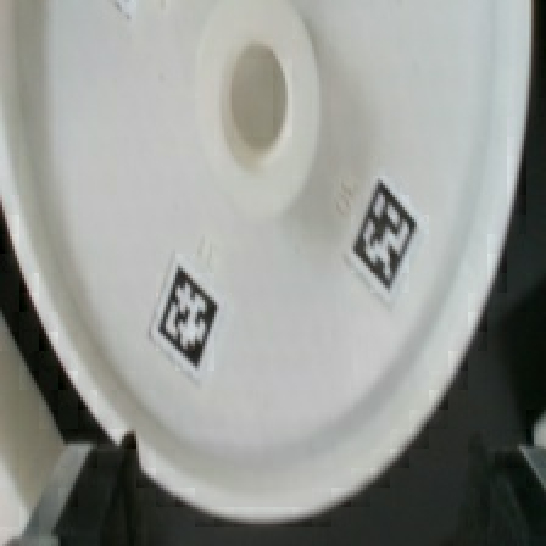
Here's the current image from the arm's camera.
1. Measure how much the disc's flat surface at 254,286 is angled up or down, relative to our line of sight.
20 degrees down
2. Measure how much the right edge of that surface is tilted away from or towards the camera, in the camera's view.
0 degrees
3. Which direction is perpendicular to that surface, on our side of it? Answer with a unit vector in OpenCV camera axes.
[0.04, 0.32, -0.95]
